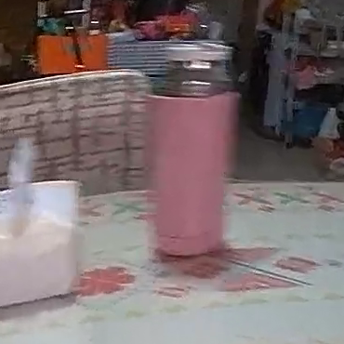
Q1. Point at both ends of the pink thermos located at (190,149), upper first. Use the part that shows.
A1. (198,41) and (188,258)

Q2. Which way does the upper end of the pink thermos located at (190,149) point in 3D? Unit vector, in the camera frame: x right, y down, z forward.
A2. (-0.01, -0.97, -0.23)

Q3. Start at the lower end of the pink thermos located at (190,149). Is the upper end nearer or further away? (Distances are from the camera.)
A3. Nearer

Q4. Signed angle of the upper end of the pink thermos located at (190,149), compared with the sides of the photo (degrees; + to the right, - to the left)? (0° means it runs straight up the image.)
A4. 3

